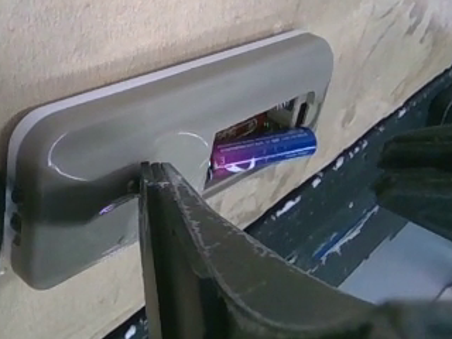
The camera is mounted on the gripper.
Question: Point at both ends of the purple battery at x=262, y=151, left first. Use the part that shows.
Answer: x=210, y=162 and x=315, y=139

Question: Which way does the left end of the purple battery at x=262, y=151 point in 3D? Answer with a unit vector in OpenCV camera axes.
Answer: [-0.71, 0.18, -0.69]

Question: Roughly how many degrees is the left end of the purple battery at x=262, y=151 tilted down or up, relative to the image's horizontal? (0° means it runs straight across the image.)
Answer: down by 13 degrees

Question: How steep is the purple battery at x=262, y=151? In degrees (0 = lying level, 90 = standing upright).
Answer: 9 degrees

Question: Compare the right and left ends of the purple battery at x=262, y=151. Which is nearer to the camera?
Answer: left

